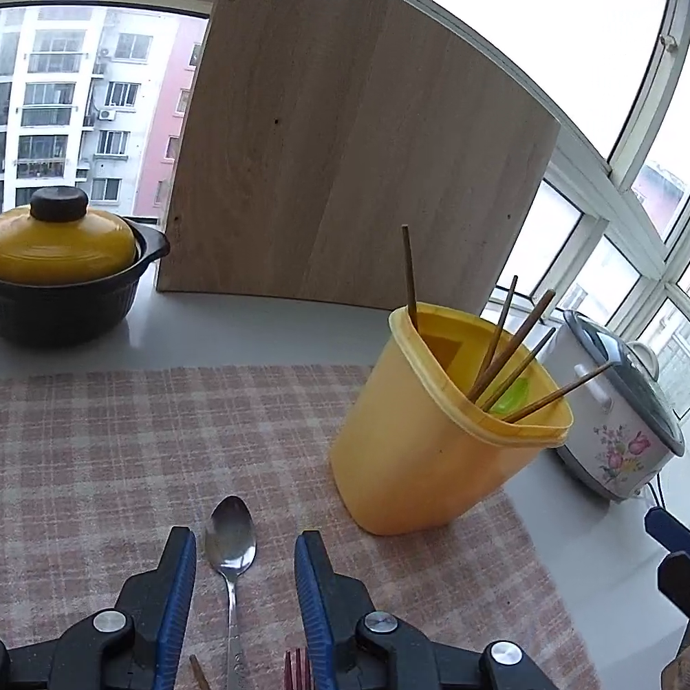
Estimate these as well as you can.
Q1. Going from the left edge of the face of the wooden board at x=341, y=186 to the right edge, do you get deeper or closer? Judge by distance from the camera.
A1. deeper

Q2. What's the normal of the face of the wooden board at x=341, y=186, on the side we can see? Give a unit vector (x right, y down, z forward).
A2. x=0.49, y=0.55, z=-0.68

